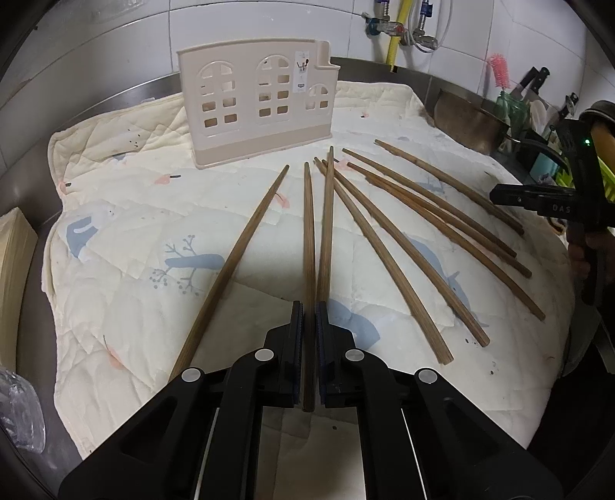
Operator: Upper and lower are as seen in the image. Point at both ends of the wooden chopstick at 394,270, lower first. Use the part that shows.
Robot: 447,363 and 332,180
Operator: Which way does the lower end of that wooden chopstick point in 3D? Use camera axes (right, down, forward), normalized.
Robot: [0.33, 0.73, -0.59]
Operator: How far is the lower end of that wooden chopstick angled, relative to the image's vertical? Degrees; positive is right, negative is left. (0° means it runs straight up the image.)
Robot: 32
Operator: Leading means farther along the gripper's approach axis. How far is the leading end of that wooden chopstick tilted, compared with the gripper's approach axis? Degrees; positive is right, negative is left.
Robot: -23
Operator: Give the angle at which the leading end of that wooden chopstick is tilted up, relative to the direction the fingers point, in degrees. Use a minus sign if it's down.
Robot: 35
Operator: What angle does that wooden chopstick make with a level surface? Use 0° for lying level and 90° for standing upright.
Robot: 0 degrees
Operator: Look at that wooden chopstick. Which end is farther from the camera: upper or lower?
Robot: upper
